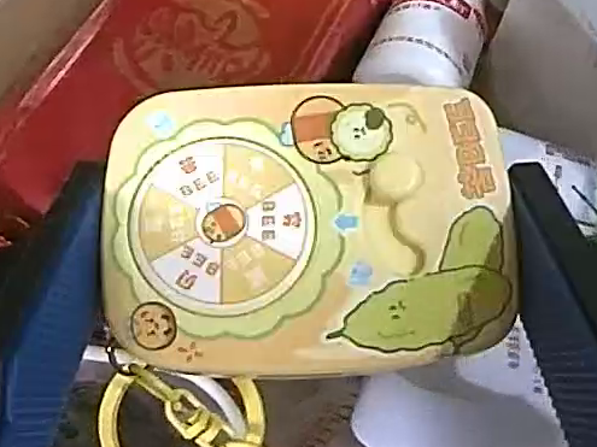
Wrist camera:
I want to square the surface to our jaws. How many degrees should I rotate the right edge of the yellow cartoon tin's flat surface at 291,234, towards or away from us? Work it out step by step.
Normal (right, down, forward): x=0.04, y=-0.24, z=-0.97
Line between the fingertips: x=1.00, y=0.00, z=0.00
Result: Turn it towards us by 2 deg

